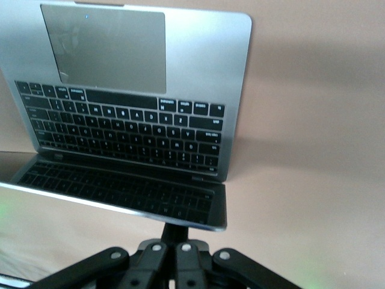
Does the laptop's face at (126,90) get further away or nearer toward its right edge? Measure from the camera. Nearer.
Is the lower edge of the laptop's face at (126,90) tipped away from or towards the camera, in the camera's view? Away.
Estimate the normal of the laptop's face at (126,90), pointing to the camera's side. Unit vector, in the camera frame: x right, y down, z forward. [-0.19, 0.53, -0.83]
